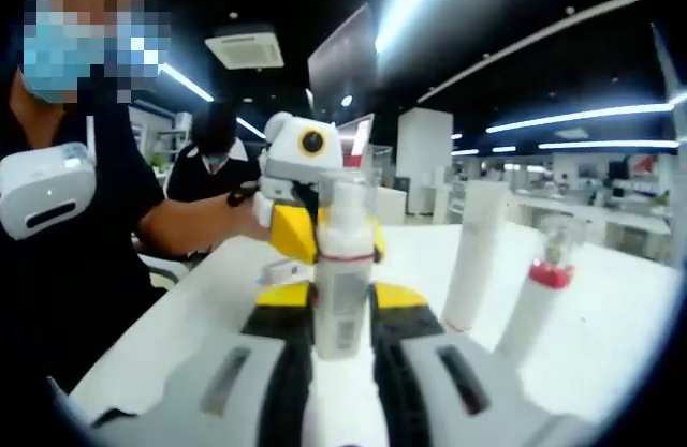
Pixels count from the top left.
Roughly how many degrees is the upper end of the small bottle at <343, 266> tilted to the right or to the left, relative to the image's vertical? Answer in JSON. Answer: {"direction": "right", "degrees": 4}
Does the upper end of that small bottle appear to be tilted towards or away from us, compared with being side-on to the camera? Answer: towards
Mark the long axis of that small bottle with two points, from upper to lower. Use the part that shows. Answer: <349, 171> and <335, 360>
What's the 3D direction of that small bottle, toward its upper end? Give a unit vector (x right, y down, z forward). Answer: x=0.06, y=-0.98, z=-0.19
